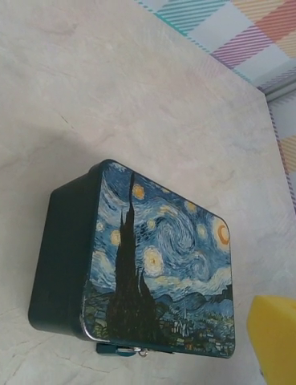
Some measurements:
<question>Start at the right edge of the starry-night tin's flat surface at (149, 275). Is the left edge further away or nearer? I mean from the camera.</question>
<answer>Nearer.</answer>
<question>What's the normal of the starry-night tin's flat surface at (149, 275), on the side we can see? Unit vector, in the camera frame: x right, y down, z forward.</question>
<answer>(0.74, -0.27, -0.62)</answer>
